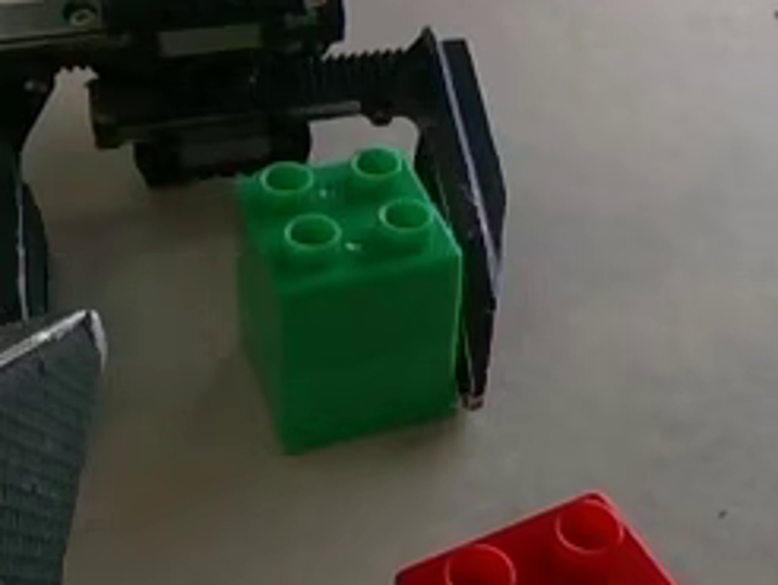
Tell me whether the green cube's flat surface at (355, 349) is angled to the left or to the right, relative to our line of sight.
Right.

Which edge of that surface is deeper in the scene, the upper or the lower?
Lower.

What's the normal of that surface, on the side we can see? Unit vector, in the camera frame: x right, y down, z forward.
[0.31, 0.60, -0.74]

